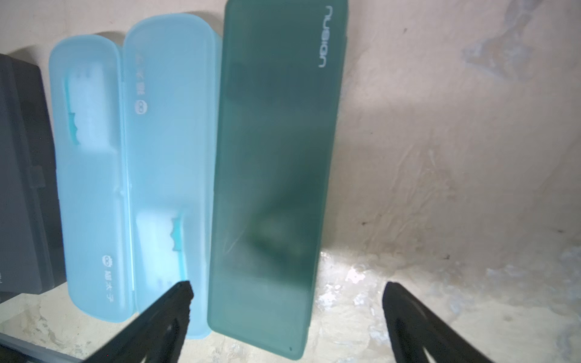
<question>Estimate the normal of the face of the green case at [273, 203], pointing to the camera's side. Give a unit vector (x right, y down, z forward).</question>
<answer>(-0.25, 0.09, -0.97)</answer>
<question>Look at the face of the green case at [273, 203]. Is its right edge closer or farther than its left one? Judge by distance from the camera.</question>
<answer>closer</answer>
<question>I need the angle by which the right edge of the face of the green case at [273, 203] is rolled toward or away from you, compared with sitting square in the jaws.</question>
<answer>toward me by 15 deg</answer>
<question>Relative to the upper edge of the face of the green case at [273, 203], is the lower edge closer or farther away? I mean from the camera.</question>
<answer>farther away</answer>
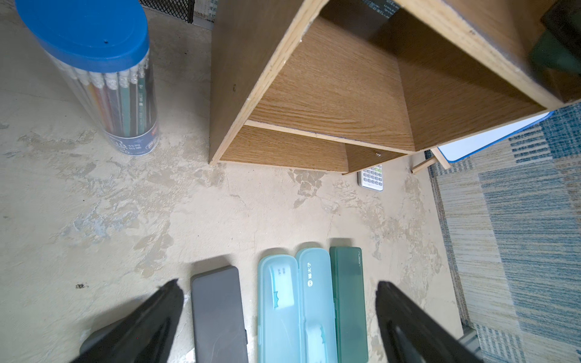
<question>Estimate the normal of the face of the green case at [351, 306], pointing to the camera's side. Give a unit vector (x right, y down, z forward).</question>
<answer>(0.49, -0.19, -0.85)</answer>
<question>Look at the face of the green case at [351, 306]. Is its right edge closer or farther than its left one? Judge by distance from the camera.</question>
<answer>farther</answer>
